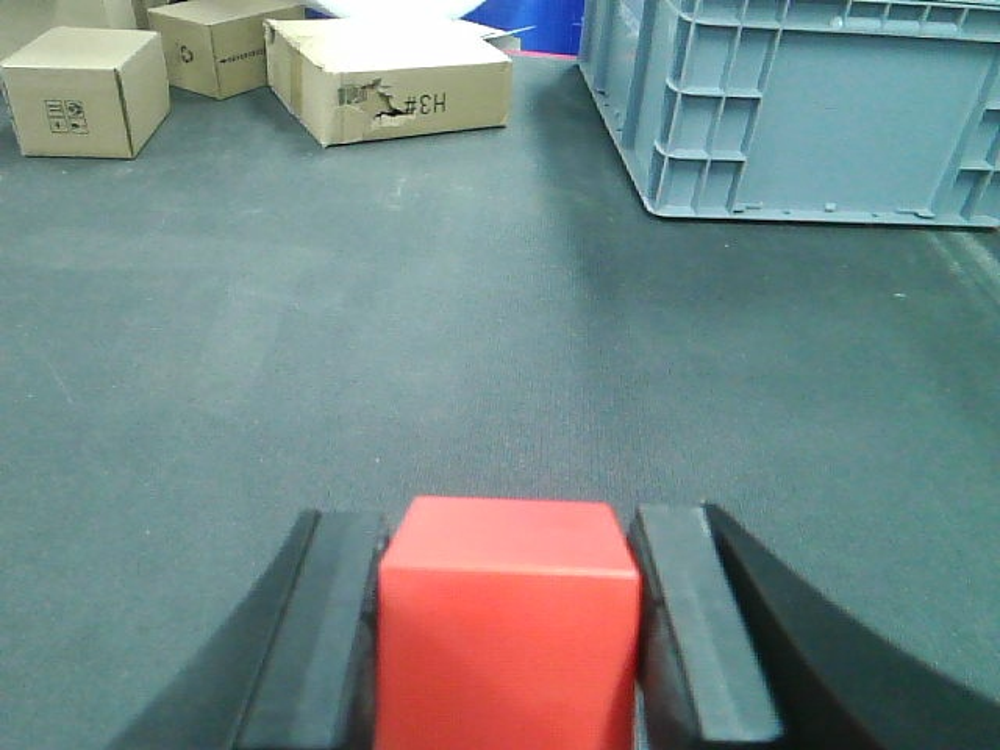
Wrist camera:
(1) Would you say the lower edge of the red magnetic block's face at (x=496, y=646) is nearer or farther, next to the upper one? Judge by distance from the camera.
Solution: Farther.
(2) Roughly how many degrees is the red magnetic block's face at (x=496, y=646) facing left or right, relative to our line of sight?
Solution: Left by 1 deg.
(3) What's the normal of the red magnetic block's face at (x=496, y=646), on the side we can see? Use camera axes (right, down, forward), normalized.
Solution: x=-0.01, y=0.20, z=-0.98
